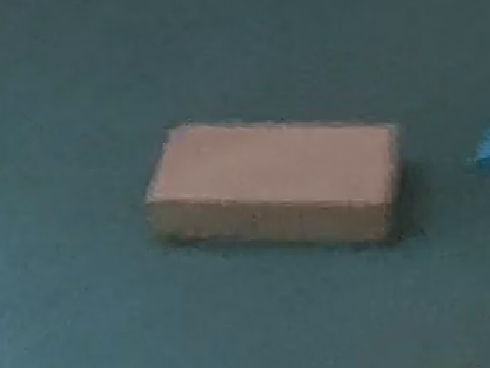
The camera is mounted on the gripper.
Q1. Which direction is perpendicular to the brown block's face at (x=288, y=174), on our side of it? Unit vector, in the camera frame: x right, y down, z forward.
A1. [-0.21, -0.64, -0.74]

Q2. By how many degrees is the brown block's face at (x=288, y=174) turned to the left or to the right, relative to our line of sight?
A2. 13° left

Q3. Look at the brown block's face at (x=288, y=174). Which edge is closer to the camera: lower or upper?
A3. lower

